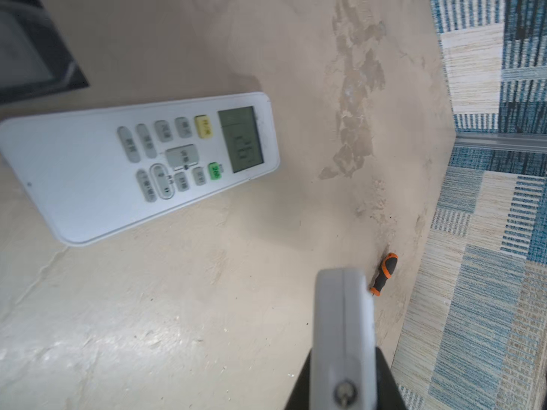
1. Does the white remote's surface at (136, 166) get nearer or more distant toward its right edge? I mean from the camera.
more distant
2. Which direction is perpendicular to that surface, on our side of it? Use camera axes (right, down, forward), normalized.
(0.65, 0.21, -0.73)
